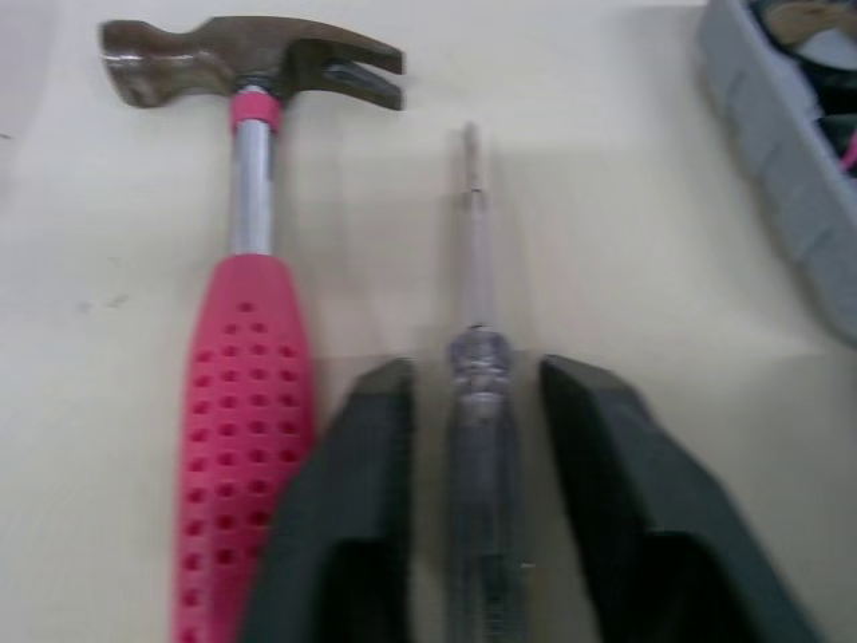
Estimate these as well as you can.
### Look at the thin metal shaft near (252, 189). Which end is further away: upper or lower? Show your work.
Ends: upper (254, 120); lower (250, 254)
Axis, lower to upper (right, down, forward): (-0.12, -0.90, 0.41)
Result: upper

